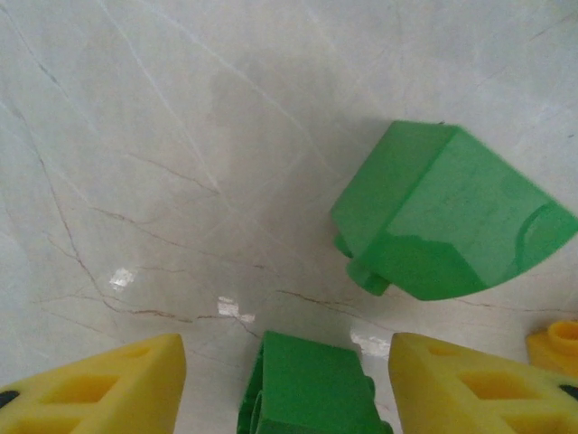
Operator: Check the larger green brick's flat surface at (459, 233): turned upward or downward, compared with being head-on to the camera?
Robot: Downward.
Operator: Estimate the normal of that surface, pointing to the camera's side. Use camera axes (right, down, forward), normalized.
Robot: x=0.03, y=0.27, z=-0.96
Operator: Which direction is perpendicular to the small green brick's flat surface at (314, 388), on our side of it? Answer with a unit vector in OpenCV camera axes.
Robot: x=0.27, y=-0.92, z=-0.29
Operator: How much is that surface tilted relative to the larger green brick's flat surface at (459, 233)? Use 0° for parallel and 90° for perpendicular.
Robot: 88 deg.
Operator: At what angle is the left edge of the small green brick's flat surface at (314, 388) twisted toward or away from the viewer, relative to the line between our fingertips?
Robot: 16 deg toward the viewer.
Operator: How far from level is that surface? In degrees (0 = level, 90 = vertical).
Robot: 88 deg.
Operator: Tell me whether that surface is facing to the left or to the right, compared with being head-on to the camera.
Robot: To the right.
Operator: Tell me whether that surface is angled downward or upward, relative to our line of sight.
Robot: Upward.
